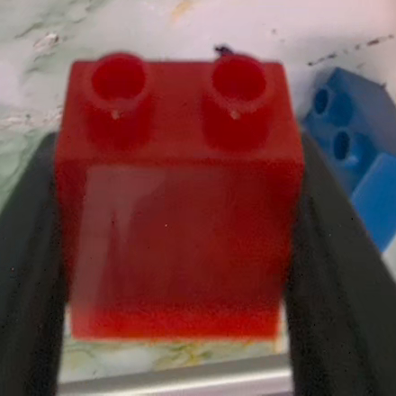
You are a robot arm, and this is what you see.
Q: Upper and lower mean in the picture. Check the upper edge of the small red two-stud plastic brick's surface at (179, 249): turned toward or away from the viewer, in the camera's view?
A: Toward the viewer.
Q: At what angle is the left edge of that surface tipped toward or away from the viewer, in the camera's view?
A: 5° toward the viewer.
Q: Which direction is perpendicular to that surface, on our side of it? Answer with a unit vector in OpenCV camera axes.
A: x=0.07, y=0.78, z=-0.62
